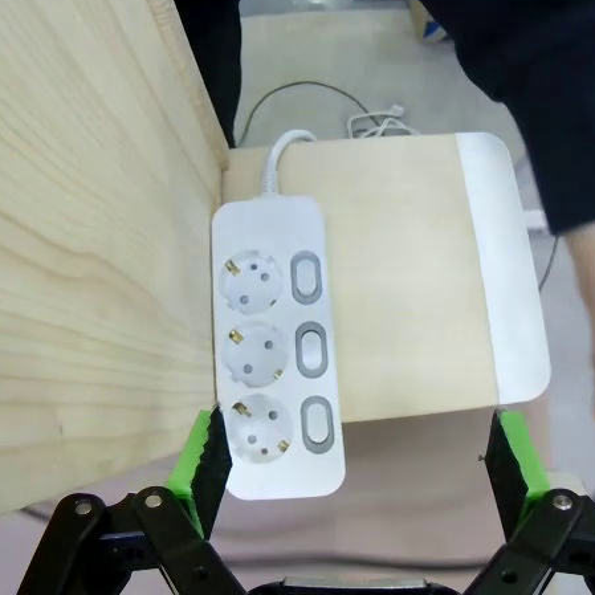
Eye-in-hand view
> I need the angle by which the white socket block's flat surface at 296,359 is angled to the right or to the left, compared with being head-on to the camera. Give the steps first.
Normal (right, down, forward): (-0.07, -0.21, -0.97)
Result: 4° to the left.
